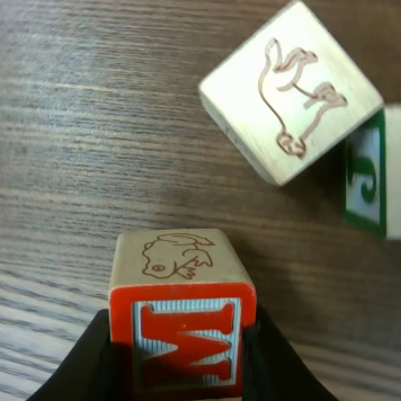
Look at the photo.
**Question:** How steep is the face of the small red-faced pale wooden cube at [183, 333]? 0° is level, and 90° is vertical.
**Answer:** 8°.

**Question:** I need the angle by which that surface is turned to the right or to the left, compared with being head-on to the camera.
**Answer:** Right by 1°.

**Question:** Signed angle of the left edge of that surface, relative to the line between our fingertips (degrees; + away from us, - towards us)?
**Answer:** -1

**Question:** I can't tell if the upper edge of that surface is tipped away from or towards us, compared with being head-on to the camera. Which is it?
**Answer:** Towards.

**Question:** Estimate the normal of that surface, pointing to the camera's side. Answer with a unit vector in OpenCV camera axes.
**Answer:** (0.06, 0.16, -0.99)

